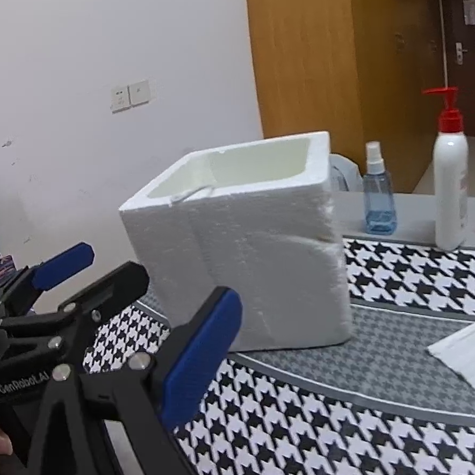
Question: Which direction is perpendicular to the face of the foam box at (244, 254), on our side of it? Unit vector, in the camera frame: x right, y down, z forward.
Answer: x=-0.23, y=0.49, z=-0.84

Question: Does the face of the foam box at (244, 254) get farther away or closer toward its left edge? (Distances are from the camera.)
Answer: farther away

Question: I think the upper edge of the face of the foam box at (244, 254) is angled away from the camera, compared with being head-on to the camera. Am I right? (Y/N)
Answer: N

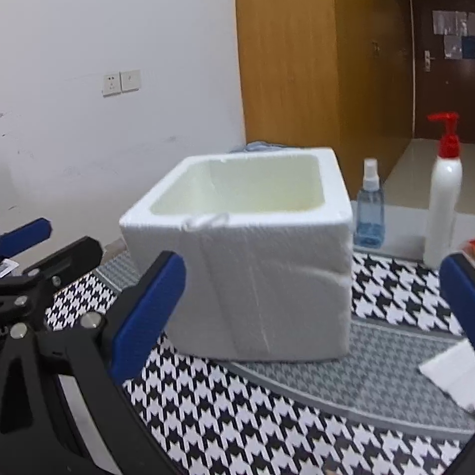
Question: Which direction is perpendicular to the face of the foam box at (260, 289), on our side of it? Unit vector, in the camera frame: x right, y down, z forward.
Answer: x=-0.18, y=0.53, z=-0.83

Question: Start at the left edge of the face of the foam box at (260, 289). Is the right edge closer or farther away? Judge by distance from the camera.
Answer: closer

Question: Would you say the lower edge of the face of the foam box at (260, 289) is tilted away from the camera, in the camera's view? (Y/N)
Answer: Y

